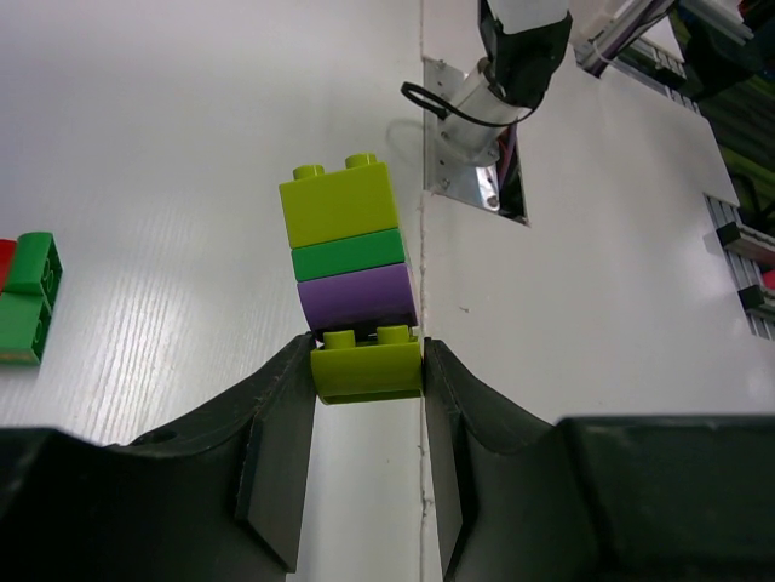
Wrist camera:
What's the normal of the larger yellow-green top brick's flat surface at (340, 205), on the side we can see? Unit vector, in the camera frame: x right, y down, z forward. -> x=-0.09, y=0.03, z=-1.00
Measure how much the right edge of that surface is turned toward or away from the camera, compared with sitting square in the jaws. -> 5 degrees toward the camera
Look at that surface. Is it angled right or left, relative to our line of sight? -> left
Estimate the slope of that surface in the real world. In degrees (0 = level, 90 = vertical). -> 41 degrees
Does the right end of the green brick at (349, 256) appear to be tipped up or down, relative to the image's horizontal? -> up
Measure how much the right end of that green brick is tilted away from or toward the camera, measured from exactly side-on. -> 9 degrees toward the camera
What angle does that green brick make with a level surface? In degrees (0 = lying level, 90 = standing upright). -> 34 degrees
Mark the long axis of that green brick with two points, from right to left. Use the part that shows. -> (403, 246) and (294, 266)
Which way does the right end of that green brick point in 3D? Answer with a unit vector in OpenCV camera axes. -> x=0.98, y=-0.18, z=-0.09
